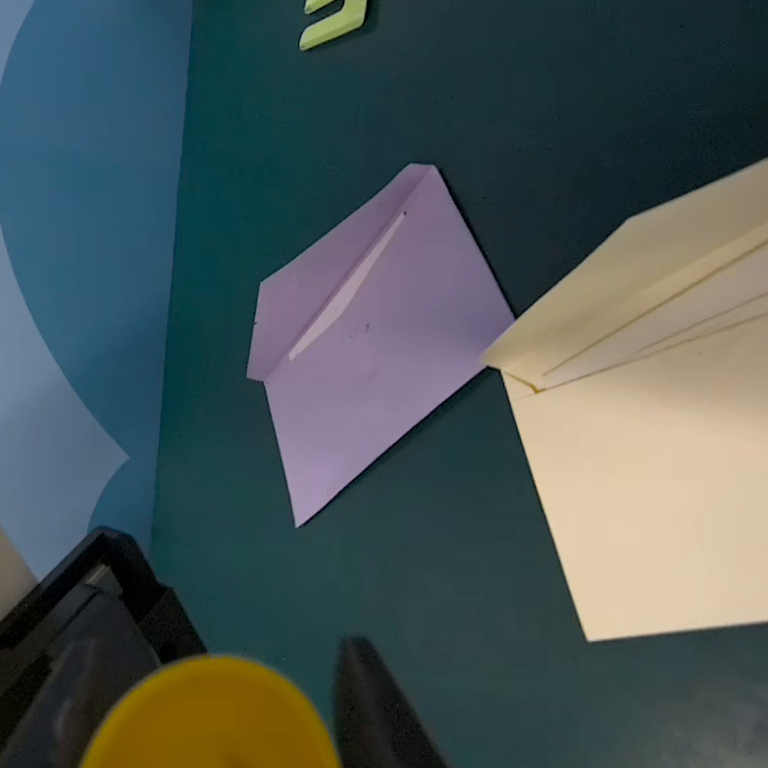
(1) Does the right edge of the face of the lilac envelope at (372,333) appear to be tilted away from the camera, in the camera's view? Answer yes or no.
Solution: No
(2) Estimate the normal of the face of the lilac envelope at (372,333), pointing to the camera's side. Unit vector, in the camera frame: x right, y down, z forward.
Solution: x=-0.75, y=-0.03, z=-0.66
